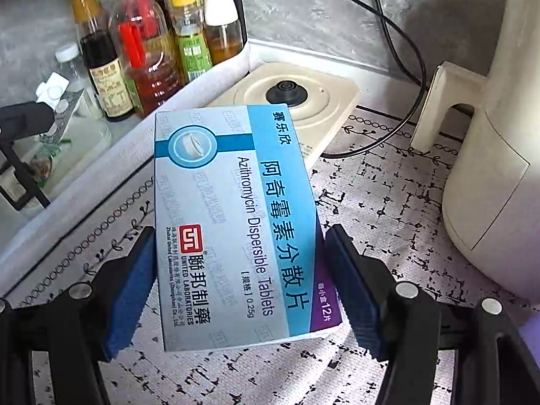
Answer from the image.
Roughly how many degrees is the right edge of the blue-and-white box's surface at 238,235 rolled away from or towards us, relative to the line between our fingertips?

2° away from us

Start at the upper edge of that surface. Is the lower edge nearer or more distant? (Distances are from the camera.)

Nearer

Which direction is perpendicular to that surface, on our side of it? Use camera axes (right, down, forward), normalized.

x=0.12, y=-0.38, z=-0.92

